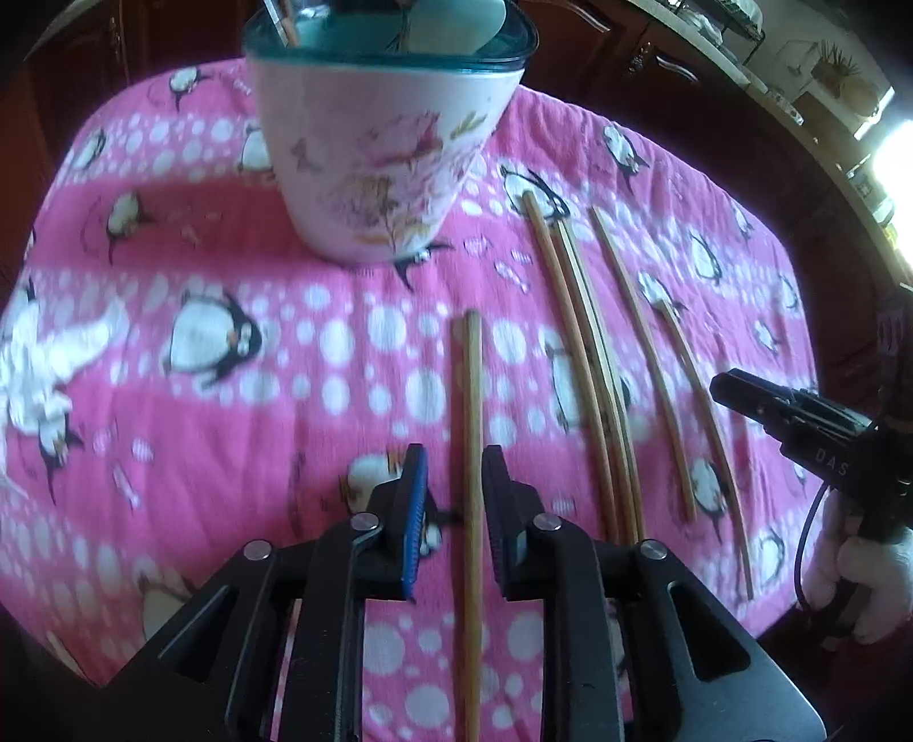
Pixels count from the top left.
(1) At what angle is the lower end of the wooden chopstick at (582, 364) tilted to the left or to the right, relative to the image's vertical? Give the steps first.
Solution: Ends: lower (613, 543); upper (526, 191)
Result: 14 degrees to the right
